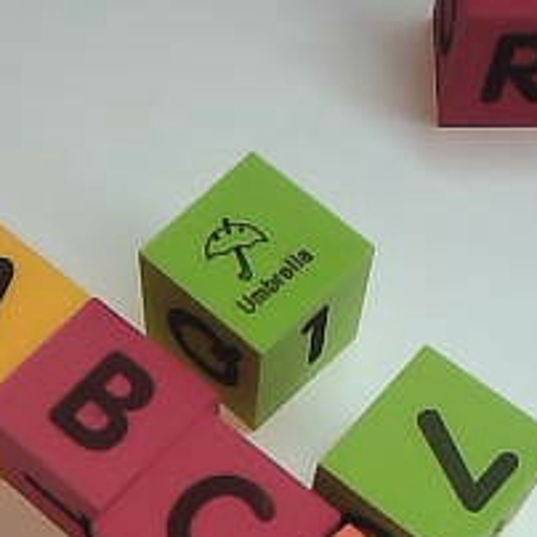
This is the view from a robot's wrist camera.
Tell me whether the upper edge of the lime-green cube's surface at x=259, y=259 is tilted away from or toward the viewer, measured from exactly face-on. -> away
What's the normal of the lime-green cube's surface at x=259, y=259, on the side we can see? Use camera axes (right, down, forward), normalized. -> x=0.04, y=-0.56, z=-0.83
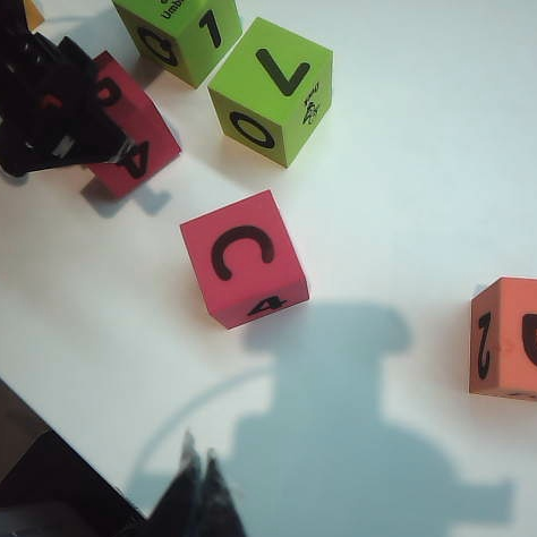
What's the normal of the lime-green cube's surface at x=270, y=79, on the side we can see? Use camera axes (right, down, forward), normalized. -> x=-0.10, y=-0.25, z=-0.96
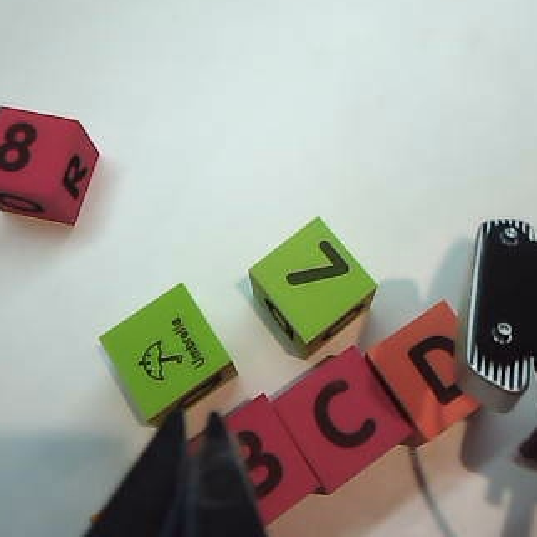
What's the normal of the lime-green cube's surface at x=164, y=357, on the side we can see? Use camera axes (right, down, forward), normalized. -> x=-0.04, y=-0.25, z=-0.97
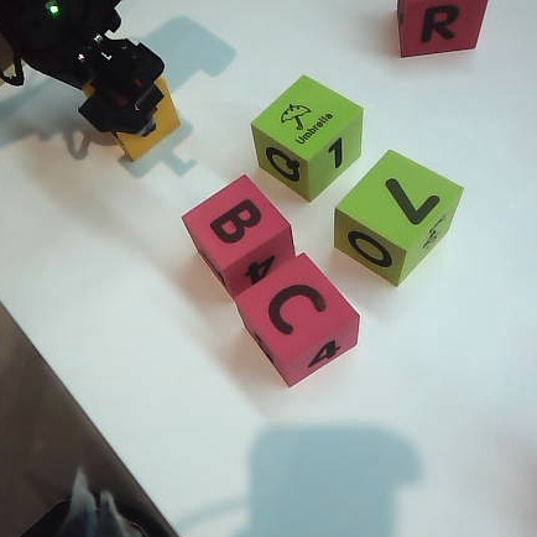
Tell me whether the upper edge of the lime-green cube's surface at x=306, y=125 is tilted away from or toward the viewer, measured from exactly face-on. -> away
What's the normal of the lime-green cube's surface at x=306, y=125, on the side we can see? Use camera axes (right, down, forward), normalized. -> x=-0.11, y=-0.42, z=-0.90
